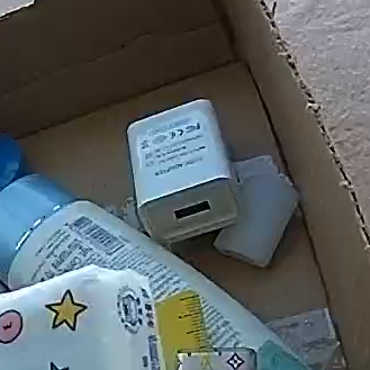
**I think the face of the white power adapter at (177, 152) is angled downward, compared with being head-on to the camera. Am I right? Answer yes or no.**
no

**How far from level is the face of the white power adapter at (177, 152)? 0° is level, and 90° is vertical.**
7°

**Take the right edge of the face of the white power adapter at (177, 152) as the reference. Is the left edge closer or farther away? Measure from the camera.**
farther away

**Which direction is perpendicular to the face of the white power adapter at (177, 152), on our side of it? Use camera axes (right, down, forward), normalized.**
[-0.32, -0.67, -0.67]

